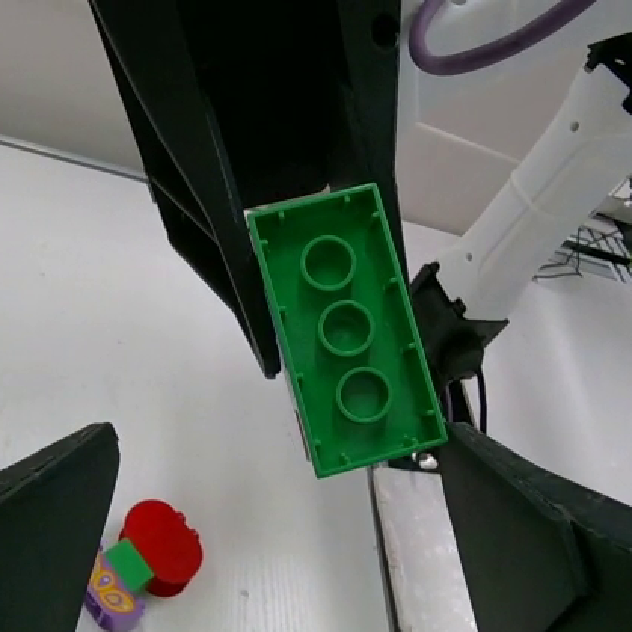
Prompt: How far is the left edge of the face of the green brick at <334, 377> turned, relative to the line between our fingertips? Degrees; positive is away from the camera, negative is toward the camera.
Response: 4

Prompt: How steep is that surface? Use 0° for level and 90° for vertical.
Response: 40 degrees

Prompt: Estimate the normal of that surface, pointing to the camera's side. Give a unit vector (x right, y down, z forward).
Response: (-0.05, -0.22, -0.97)

